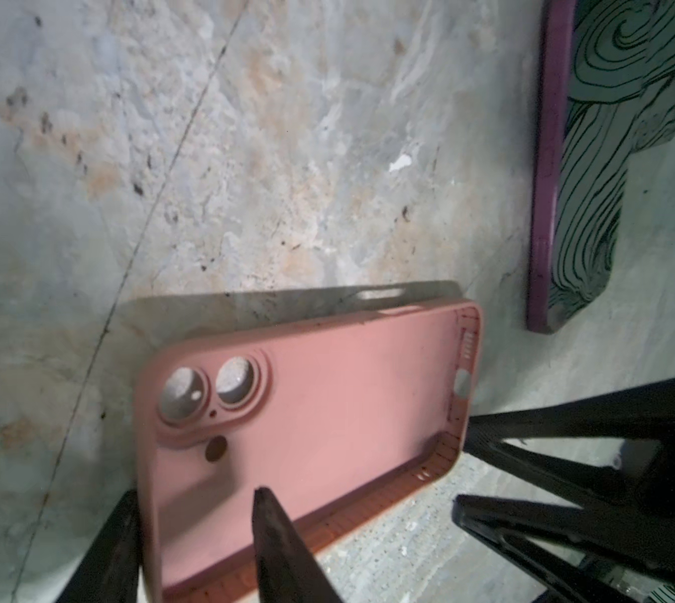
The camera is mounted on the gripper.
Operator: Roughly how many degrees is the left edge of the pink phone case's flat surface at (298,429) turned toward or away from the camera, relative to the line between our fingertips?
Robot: 25° toward
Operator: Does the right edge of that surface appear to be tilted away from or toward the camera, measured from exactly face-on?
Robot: away
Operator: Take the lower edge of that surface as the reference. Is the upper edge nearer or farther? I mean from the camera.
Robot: nearer
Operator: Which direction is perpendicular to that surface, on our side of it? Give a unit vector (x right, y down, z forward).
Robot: (0.75, 0.15, -0.65)
